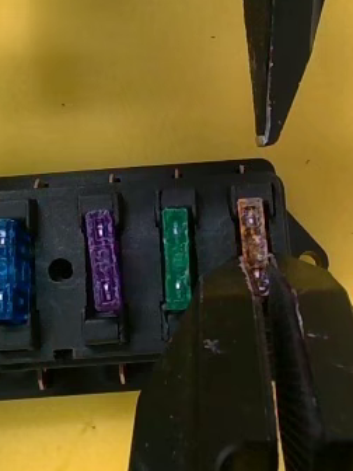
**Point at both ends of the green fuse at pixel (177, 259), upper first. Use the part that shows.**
(176, 208) and (178, 310)

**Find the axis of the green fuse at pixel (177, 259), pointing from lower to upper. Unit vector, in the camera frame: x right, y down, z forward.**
x=-0.02, y=-0.99, z=0.13

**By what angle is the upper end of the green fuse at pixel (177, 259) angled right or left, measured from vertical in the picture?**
1° left

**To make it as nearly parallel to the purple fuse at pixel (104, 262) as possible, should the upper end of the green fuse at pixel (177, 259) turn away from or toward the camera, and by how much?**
turn it 5° away from the camera

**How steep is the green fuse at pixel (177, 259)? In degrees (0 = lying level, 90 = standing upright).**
3°

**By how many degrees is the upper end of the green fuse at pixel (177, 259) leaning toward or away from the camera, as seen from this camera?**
5° away from the camera

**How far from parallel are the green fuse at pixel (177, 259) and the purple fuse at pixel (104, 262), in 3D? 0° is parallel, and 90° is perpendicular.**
9°

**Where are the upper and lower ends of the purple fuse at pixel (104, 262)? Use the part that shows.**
(98, 210) and (110, 314)

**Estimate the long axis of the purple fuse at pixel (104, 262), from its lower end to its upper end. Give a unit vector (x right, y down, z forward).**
x=-0.14, y=-0.97, z=0.22

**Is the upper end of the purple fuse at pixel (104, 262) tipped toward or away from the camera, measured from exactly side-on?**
away from the camera

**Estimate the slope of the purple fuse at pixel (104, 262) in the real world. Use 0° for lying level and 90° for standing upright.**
1°

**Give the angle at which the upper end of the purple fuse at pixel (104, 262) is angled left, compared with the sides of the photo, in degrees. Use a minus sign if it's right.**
7

